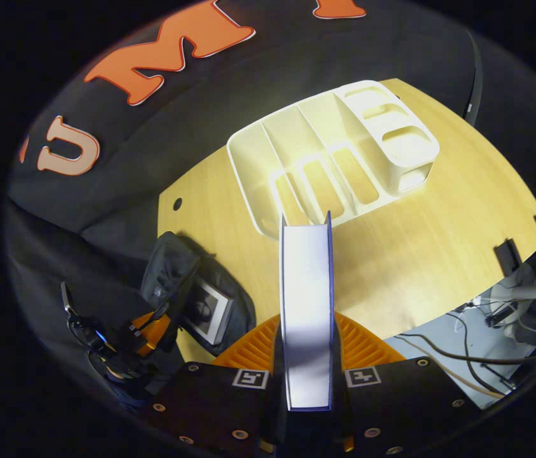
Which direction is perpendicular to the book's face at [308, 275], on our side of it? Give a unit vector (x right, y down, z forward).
[-0.19, -0.20, -0.96]
